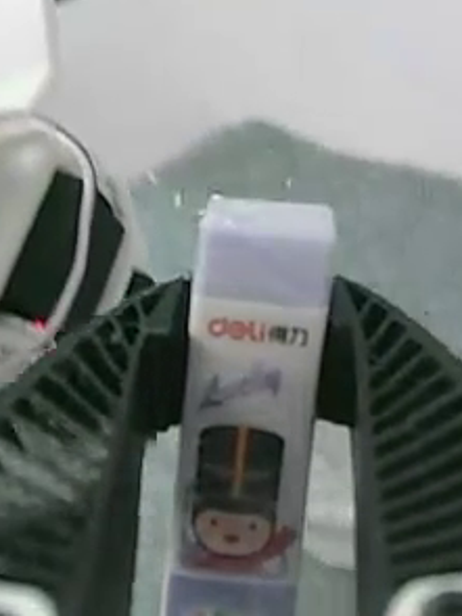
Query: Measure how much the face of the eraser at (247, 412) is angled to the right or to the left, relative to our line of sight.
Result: Left by 3°.
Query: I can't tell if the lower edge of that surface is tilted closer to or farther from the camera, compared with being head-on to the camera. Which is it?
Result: Farther.
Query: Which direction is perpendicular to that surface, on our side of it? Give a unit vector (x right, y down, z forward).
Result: (-0.07, 0.32, -0.94)
